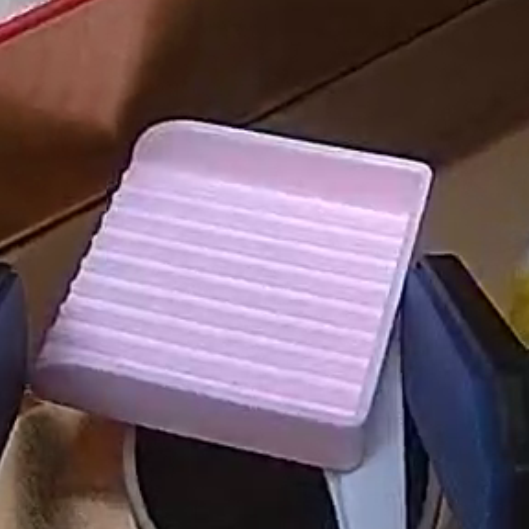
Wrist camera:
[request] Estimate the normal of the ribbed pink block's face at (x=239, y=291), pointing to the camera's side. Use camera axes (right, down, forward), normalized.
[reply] x=-0.11, y=-0.62, z=-0.78
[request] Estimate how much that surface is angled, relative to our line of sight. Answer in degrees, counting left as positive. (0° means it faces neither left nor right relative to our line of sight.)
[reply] 9
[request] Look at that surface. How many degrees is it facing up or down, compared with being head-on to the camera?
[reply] 38 deg up
